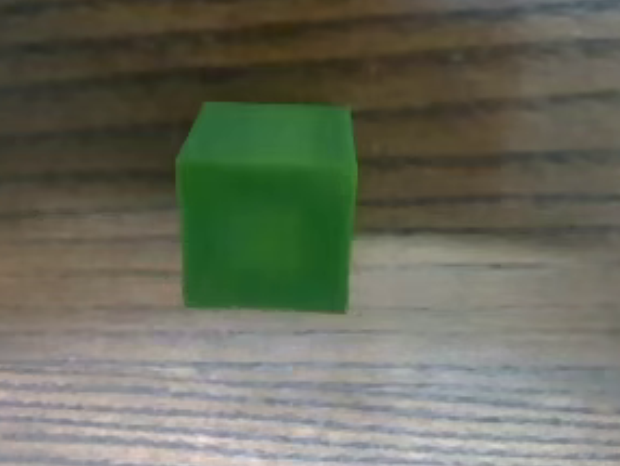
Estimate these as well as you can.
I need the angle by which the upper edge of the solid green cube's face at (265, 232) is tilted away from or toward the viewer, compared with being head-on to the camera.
toward by 26 deg
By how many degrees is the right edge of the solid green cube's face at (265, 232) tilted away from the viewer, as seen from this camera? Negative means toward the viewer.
-5
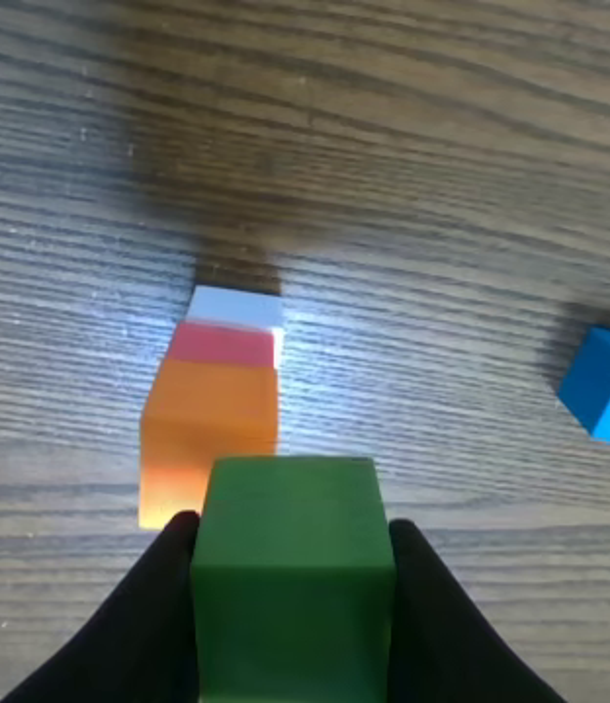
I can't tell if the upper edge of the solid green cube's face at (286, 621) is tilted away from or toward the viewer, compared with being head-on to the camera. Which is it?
toward
